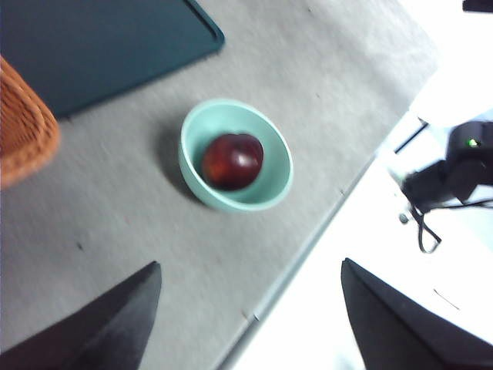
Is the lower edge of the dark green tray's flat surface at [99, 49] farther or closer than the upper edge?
closer
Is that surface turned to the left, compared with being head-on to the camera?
no
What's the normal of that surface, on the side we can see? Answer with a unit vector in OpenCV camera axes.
(0.47, -0.41, -0.78)
